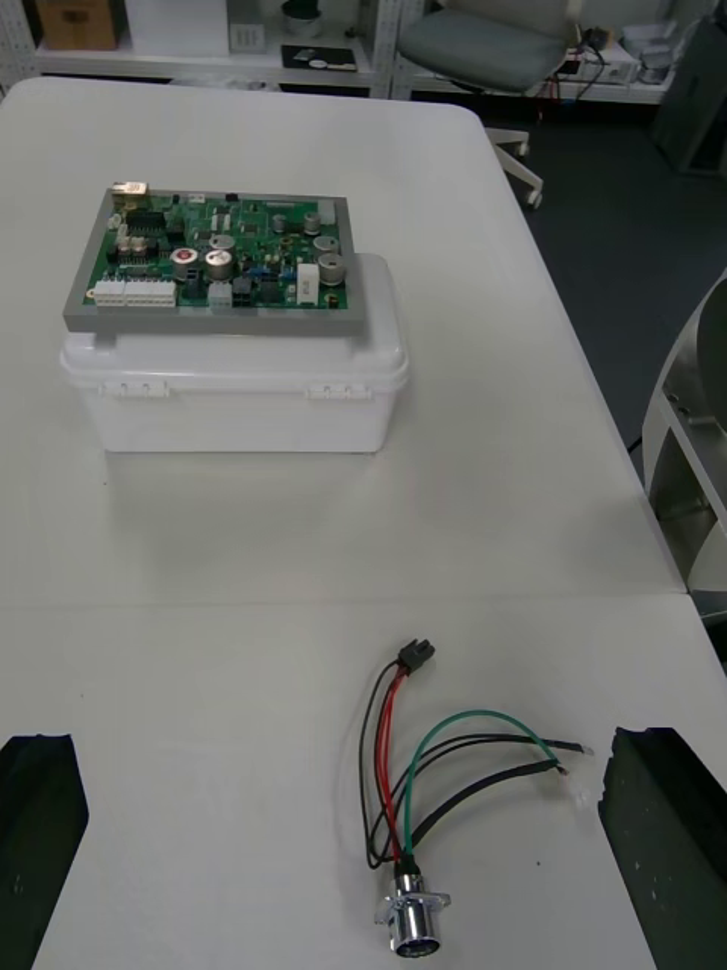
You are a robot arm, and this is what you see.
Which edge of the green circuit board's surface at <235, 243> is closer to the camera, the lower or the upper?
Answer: The lower edge
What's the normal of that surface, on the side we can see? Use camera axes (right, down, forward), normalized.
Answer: x=0.02, y=-0.58, z=-0.81
